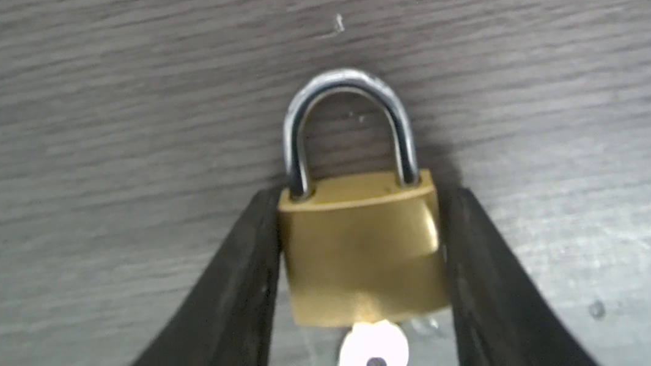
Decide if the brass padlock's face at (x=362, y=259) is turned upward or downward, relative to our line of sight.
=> Down.
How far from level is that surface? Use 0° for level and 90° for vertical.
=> 4 degrees.
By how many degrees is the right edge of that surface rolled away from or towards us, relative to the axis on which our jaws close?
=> 4 degrees towards.
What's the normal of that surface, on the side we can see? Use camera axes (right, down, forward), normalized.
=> [-0.14, 0.44, -0.89]
